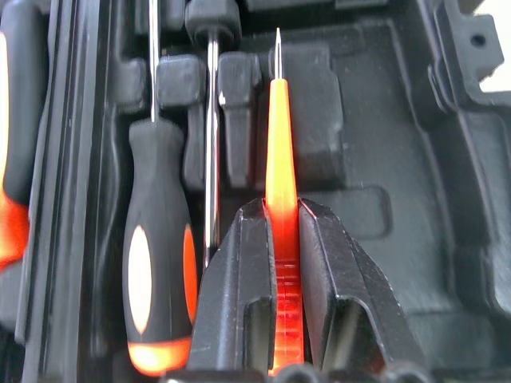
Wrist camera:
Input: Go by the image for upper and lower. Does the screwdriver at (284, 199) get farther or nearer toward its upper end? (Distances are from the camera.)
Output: Farther.
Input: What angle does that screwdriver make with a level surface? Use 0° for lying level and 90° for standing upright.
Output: 0 degrees.
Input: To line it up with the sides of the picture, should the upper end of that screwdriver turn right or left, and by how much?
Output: Turn it right by 3 degrees.
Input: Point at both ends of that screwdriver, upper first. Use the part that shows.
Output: (274, 29) and (292, 374)
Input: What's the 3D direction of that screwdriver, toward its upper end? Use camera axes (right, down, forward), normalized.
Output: x=-0.03, y=-0.97, z=0.23
